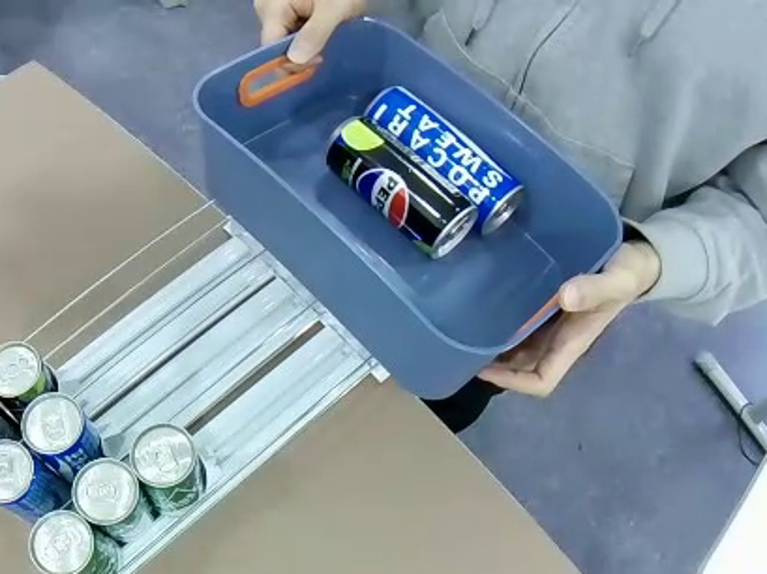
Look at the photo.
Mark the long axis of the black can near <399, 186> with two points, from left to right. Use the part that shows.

<334, 134> and <461, 240>

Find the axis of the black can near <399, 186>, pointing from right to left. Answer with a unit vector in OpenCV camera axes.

(-0.71, -0.67, 0.24)

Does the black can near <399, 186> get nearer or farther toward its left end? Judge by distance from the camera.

Farther.

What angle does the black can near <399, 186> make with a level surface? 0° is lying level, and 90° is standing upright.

2°.

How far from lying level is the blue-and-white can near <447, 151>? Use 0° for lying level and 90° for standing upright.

2°.

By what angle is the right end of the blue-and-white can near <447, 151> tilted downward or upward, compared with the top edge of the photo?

39° downward.

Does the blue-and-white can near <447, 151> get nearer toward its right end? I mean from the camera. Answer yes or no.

Yes.

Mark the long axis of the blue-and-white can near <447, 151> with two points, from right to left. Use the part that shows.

<517, 210> and <375, 96>

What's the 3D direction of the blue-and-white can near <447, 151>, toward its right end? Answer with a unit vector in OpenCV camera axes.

(0.71, 0.66, -0.24)

